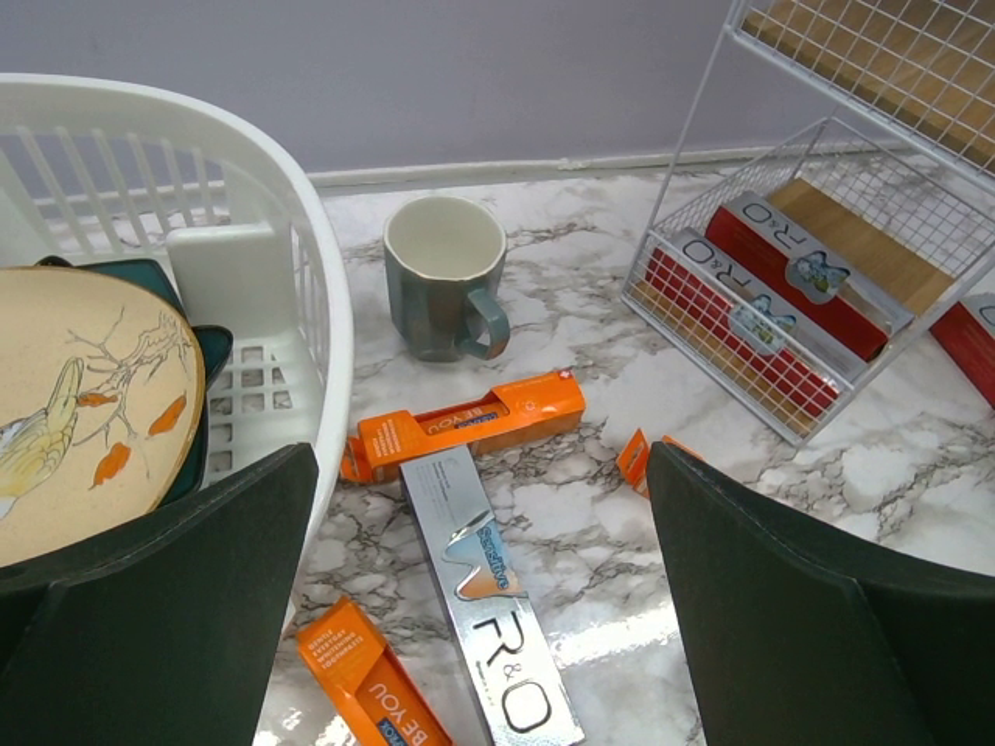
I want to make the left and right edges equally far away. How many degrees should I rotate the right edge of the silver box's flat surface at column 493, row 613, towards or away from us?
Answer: turn it 7 deg towards us
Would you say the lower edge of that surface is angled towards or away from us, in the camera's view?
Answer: towards us
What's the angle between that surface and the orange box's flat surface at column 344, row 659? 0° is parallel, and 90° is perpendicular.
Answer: 2 deg
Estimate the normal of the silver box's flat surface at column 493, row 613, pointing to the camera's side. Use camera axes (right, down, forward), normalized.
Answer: (0.12, -0.57, -0.82)
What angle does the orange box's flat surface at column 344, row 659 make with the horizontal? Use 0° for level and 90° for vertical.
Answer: 2 deg
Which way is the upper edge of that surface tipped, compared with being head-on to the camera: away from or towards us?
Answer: away from us
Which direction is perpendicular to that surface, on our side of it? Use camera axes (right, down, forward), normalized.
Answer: (0.15, -0.58, -0.80)
